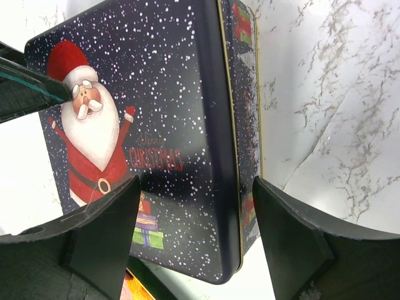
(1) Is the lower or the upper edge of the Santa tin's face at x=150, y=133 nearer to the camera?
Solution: upper
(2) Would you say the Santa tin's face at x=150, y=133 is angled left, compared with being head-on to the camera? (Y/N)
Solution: Y
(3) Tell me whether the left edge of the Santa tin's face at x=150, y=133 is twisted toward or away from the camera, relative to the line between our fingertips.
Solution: away
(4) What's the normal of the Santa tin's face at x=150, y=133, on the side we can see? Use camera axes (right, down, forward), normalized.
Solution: [-0.52, 0.22, -0.83]
